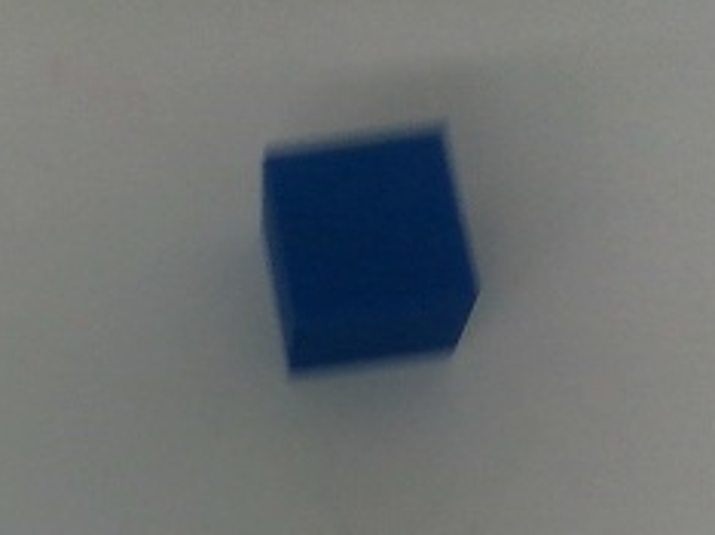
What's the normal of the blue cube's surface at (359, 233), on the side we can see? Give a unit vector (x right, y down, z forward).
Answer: [0.06, -0.42, -0.91]
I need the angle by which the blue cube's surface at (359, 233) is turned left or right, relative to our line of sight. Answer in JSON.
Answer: {"direction": "right", "degrees": 4}
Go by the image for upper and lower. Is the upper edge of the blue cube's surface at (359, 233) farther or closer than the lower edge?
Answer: farther
